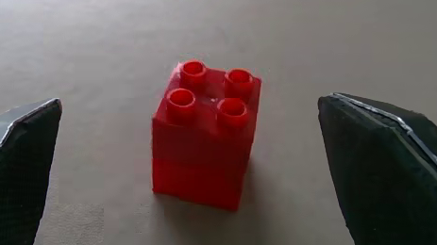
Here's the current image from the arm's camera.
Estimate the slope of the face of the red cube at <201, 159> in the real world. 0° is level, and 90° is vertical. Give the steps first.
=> Normal (right, down, forward): x=-0.15, y=0.65, z=-0.74
Up: x=0.13, y=-0.69, z=-0.71
Result: 86°.
